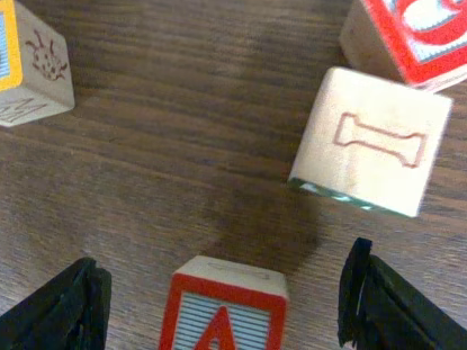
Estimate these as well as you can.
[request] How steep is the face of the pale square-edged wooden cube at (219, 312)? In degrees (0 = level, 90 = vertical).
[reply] 3 degrees
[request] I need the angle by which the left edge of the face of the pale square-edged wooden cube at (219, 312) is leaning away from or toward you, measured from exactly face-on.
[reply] away from me by 8 degrees
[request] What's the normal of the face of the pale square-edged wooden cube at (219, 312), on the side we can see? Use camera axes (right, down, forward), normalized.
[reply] x=-0.09, y=-0.01, z=-1.00
